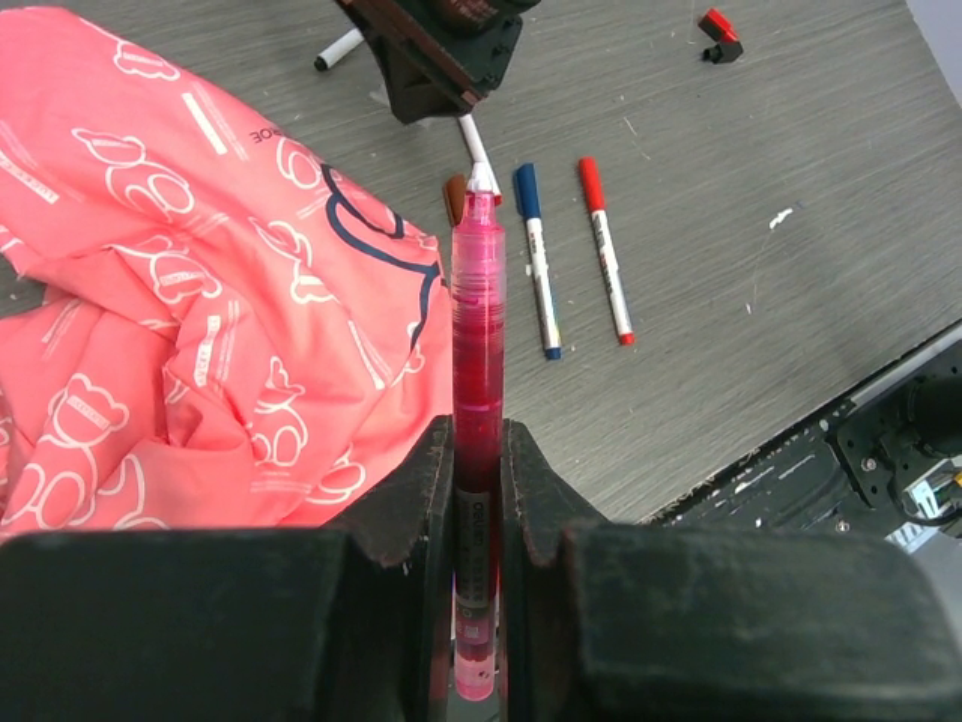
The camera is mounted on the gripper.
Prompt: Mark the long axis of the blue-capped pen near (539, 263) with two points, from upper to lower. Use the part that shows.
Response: (523, 164) and (554, 359)

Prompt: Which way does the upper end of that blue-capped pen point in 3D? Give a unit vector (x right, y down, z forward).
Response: x=-0.14, y=-0.98, z=0.14

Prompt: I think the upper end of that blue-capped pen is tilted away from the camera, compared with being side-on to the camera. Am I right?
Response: Yes.

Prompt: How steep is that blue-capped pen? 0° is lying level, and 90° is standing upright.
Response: 0°.

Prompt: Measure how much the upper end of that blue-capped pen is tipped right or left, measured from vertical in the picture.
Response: 9° left.

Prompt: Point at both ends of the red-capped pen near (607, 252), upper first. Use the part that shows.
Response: (586, 157) and (627, 344)

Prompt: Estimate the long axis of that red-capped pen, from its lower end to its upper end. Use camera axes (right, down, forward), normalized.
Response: x=-0.18, y=-0.98, z=0.11

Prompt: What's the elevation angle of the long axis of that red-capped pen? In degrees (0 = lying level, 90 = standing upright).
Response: 1°.

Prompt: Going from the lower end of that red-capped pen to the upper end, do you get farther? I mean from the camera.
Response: Yes.

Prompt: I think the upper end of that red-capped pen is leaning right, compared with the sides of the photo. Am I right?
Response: No.

